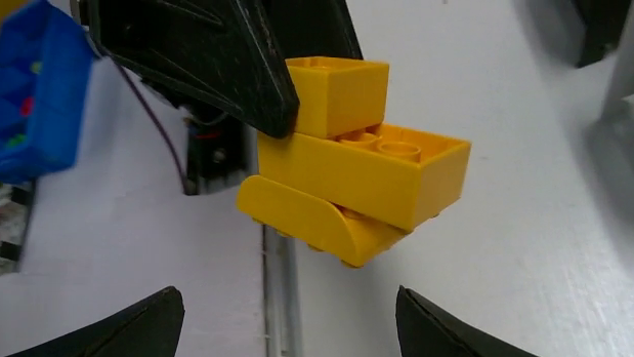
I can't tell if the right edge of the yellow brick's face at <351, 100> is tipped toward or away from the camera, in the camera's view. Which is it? away
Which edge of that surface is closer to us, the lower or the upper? upper
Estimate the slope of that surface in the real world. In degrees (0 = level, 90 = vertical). 84 degrees
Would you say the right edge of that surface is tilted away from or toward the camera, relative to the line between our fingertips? away
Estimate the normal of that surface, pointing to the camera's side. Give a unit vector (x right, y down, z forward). x=0.70, y=0.26, z=-0.66
